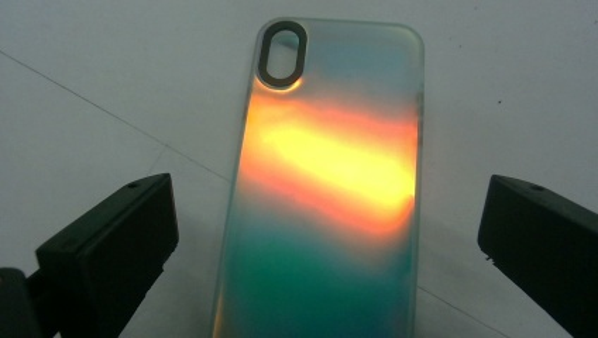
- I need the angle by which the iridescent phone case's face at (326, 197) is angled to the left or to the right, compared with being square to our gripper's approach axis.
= to the left by 3°
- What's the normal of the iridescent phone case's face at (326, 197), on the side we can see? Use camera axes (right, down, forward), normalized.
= x=-0.04, y=-0.20, z=-0.98
